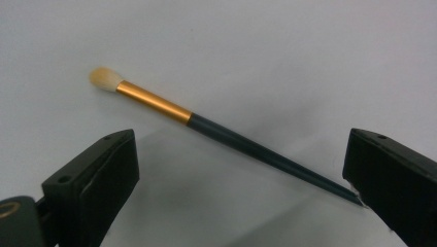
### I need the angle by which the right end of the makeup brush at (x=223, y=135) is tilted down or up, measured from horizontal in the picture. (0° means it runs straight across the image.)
Down by 25 deg.

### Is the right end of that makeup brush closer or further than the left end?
Further.

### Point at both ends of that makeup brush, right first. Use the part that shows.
(x=363, y=201) and (x=91, y=71)

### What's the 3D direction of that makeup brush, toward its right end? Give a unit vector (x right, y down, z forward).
[0.89, 0.43, 0.15]

